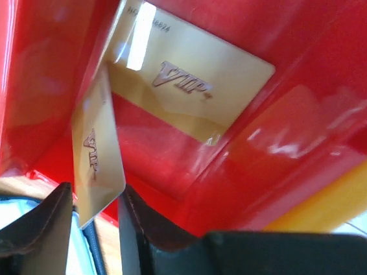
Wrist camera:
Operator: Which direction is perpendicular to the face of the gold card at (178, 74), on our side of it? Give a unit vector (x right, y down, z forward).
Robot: (-0.16, 0.48, -0.86)
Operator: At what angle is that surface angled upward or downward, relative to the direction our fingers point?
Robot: Up by 15°
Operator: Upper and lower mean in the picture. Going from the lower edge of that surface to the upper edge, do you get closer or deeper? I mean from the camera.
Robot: Closer
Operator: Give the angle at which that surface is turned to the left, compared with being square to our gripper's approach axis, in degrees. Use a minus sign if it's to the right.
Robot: 25
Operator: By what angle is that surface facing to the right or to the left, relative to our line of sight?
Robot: Left by 10°
